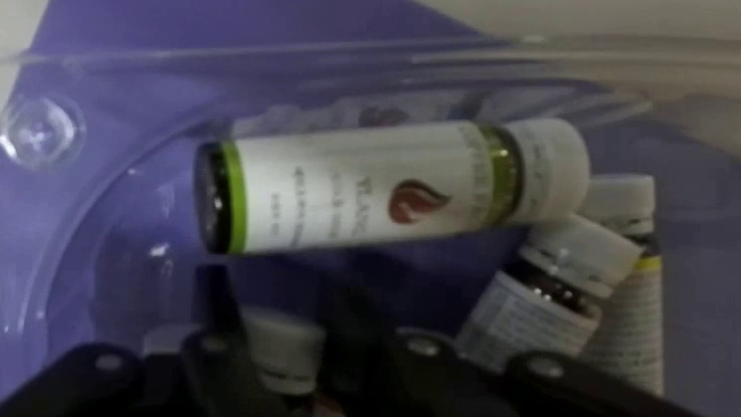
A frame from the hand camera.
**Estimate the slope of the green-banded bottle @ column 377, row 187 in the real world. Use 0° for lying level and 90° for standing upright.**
1 degree

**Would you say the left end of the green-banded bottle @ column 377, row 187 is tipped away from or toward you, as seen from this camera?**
toward

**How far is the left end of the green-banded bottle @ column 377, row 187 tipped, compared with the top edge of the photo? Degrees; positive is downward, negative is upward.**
5

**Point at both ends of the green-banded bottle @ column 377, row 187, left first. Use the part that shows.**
column 195, row 204 and column 590, row 167

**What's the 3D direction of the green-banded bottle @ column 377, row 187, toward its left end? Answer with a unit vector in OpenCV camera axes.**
[-0.92, 0.09, -0.38]

